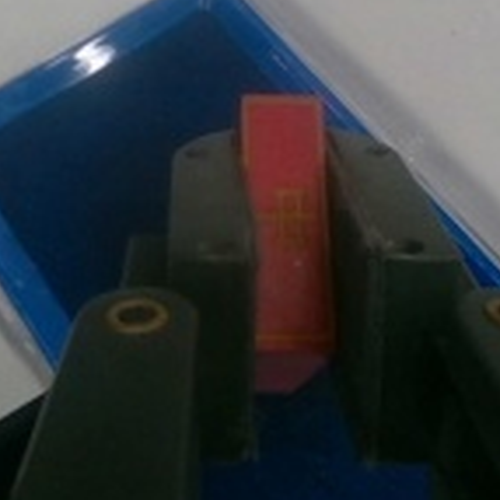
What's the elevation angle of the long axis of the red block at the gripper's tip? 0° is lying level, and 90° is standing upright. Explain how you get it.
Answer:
Ends: upper (281,94); lower (300,389)
Axis, lower to upper (right, down, forward): [-0.03, -0.91, 0.42]
Up: [0.04, -0.35, -0.94]
Result: 5 degrees
